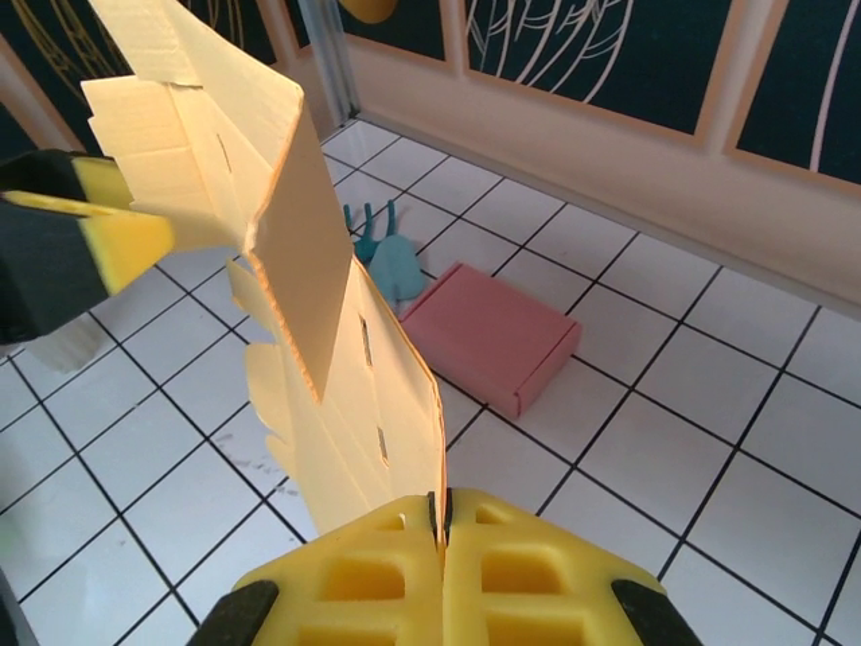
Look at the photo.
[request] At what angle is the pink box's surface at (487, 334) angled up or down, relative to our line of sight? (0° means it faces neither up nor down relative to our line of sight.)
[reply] up by 36 degrees
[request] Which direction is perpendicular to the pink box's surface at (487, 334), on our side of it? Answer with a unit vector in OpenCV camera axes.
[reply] [-0.15, -0.61, -0.78]
